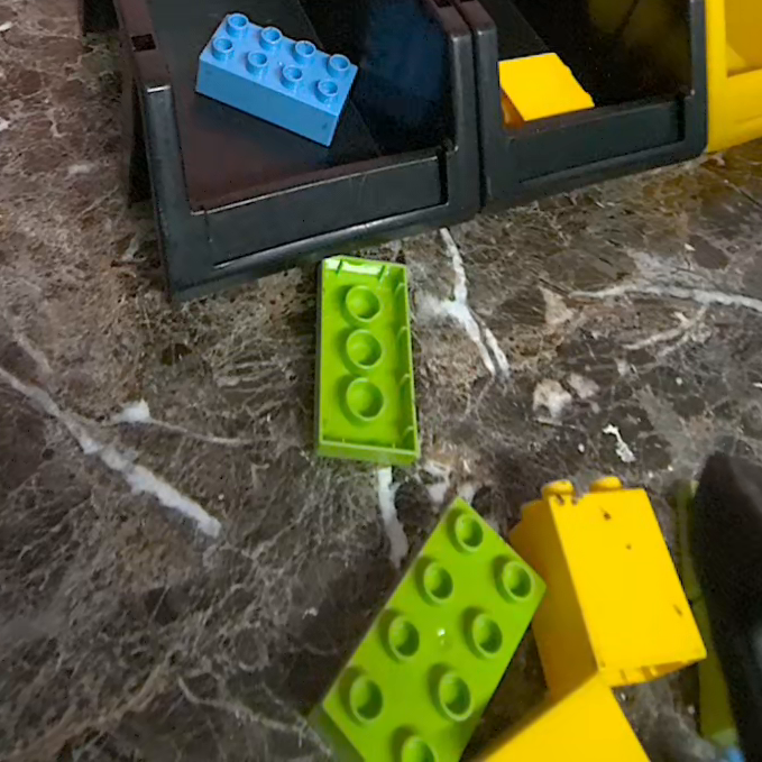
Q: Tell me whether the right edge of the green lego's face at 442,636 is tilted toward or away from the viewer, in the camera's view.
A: away
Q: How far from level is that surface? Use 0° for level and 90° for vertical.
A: 0 degrees
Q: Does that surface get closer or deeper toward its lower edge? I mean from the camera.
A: closer
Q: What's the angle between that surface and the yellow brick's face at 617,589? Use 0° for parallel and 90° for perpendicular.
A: 1 degree
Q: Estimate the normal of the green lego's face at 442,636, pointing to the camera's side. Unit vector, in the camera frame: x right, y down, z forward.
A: (0.26, -0.41, -0.87)
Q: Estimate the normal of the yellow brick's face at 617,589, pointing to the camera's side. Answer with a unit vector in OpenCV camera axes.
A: (0.25, -0.42, -0.87)
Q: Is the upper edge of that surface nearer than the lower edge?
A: no
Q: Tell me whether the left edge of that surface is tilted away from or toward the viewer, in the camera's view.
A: toward
